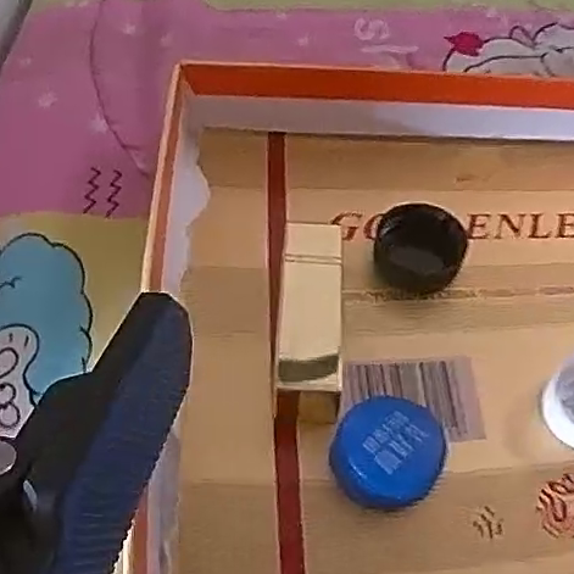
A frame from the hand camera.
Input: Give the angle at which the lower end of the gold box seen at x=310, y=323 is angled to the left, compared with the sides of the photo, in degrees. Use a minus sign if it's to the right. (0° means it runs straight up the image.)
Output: 0
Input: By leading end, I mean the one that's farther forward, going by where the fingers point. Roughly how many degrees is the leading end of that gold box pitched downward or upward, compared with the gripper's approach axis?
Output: 27° up
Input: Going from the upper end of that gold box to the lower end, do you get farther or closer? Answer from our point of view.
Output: closer
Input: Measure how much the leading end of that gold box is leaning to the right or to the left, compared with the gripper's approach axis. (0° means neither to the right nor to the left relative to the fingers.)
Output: 4° left
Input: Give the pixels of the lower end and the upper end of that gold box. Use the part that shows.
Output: x=310, y=423 and x=310, y=224
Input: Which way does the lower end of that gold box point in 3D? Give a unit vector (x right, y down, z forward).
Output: [-0.03, 0.82, -0.57]
